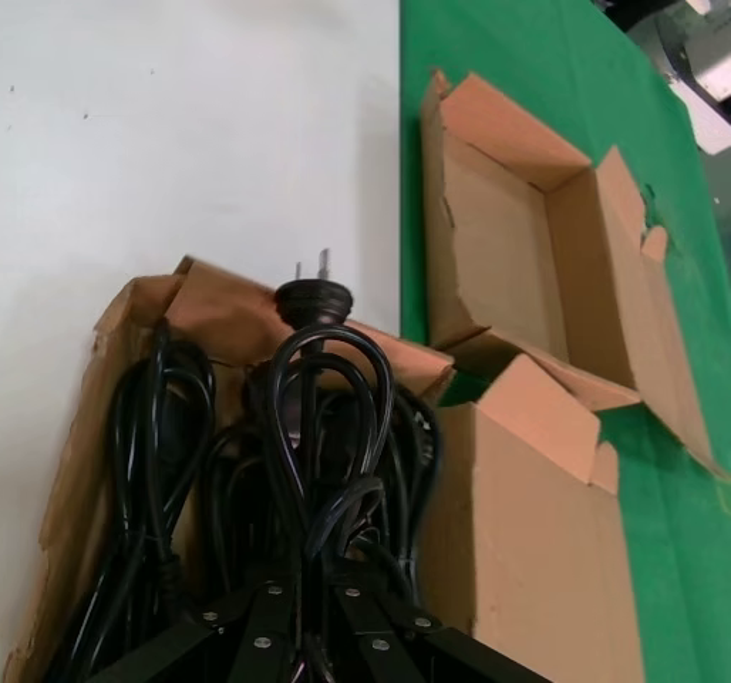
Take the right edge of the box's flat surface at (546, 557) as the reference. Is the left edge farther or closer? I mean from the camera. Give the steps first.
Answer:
Normal (right, down, forward): x=0.76, y=-0.27, z=-0.59
Result: closer
